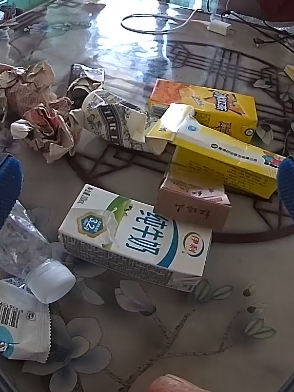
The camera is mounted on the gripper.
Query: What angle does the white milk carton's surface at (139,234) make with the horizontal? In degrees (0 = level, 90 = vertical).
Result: 1 degree
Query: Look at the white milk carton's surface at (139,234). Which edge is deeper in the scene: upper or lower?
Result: the upper edge
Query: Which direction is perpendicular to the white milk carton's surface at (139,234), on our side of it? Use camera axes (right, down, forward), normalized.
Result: (0.11, -0.59, -0.80)
